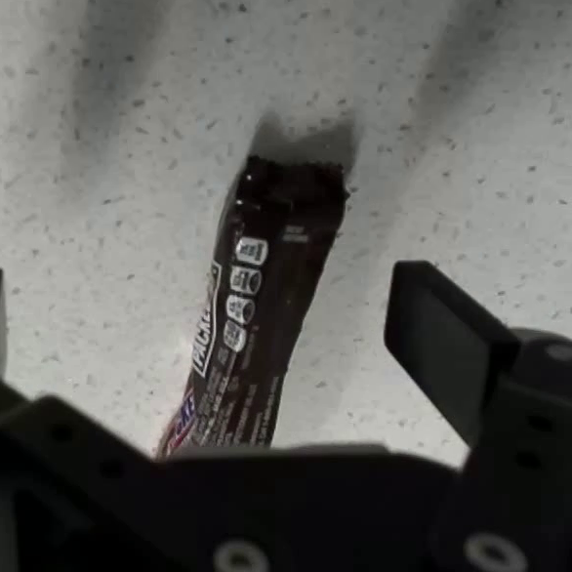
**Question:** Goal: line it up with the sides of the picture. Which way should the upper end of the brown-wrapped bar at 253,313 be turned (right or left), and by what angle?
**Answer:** turn it left by 15°

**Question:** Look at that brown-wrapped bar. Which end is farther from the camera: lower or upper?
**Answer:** the lower end

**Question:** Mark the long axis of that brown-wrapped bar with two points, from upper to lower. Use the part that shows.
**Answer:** 296,154 and 209,476

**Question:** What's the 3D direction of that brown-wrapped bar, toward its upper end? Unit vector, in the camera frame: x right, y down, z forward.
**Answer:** (0.26, -0.91, -0.33)

